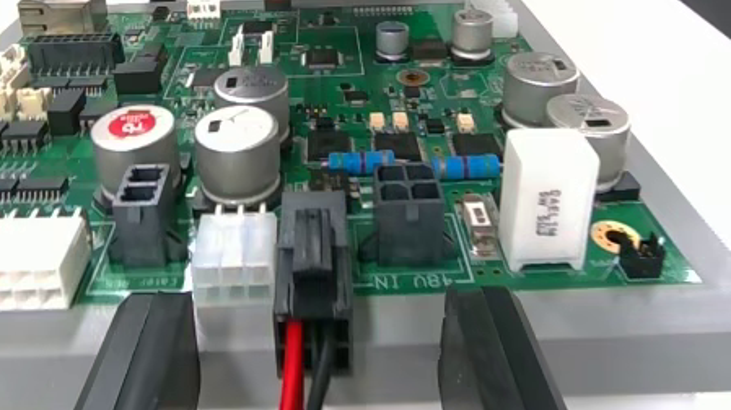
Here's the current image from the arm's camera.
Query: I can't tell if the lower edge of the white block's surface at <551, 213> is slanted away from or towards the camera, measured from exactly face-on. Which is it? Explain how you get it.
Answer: Normal (right, down, forward): (0.03, 0.54, -0.84)
Result: away
